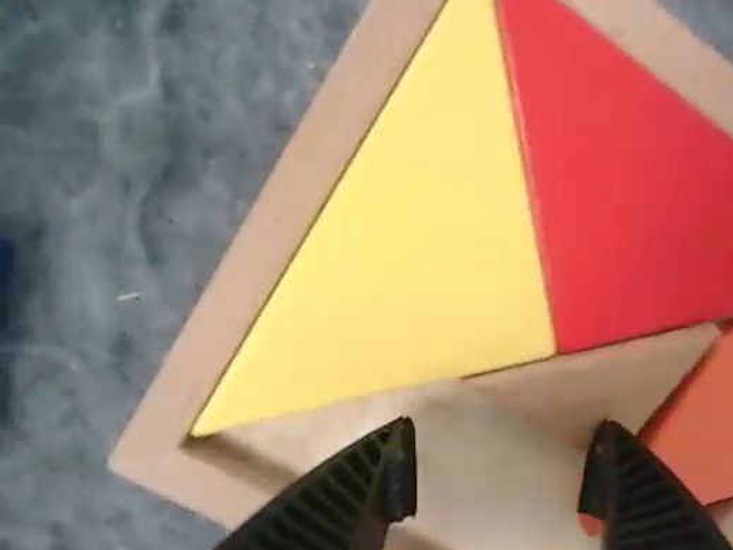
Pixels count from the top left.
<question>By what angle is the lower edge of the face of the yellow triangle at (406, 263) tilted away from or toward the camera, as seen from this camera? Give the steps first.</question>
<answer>Normal (right, down, forward): [-0.06, 0.14, -0.99]
Result: Away by 7°</answer>
